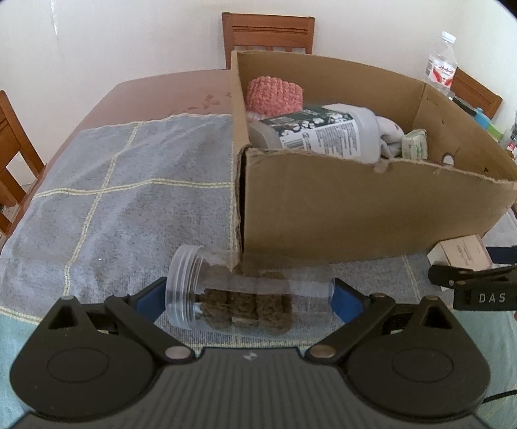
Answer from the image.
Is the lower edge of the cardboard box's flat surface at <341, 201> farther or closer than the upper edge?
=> farther
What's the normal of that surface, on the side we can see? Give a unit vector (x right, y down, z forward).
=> (0.05, 0.78, -0.63)
